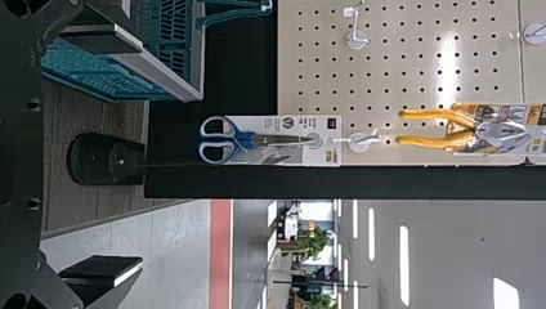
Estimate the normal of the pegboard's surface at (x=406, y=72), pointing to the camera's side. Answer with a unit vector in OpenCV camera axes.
(-0.12, -0.07, -0.99)
